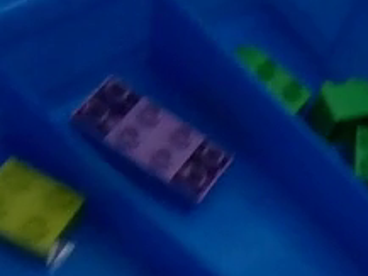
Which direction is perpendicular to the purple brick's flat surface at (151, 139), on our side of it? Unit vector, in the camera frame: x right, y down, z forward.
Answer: (0.14, -0.45, -0.88)
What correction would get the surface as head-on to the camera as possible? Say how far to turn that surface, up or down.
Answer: turn it 27 degrees down
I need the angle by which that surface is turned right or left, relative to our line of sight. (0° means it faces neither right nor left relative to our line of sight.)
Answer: 7 degrees right
